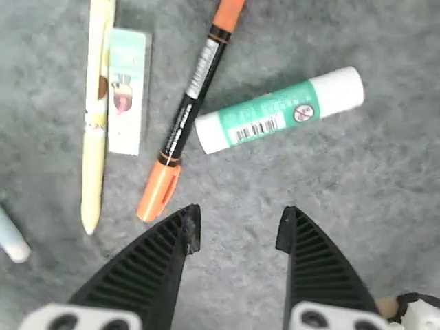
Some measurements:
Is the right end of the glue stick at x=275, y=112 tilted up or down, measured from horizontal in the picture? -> Up.
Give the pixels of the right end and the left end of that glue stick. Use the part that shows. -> x=362, y=83 and x=198, y=137
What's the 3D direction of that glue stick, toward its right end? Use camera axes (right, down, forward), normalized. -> (0.95, -0.30, -0.14)
